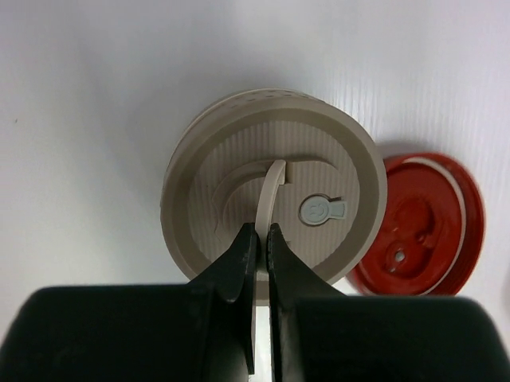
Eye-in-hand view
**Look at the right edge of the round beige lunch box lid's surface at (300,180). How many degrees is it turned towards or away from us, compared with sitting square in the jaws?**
4° away.

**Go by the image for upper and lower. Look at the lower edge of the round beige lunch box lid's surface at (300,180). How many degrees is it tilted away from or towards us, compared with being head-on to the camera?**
17° away.

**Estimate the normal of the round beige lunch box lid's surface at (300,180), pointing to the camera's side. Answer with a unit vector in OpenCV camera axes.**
x=0.04, y=0.31, z=-0.95

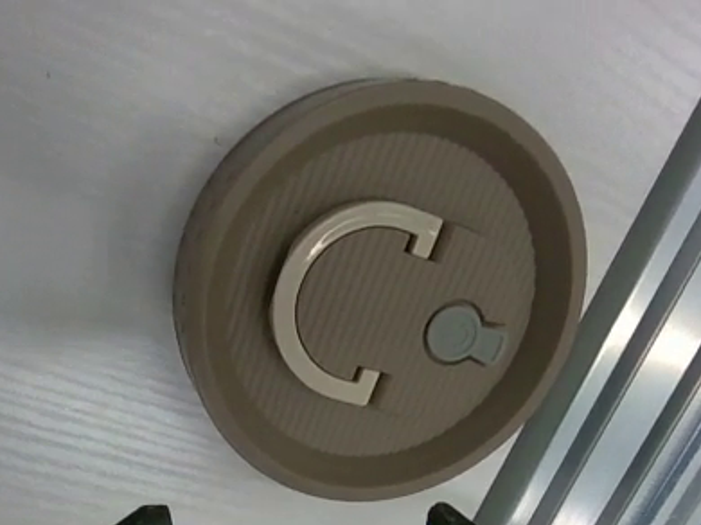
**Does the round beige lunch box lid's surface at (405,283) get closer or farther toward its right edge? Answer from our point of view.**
Farther.

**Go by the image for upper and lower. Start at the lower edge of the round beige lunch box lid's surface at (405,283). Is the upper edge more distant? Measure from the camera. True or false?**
False.

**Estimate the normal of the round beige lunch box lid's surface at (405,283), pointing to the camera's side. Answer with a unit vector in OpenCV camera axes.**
x=0.37, y=0.19, z=-0.91

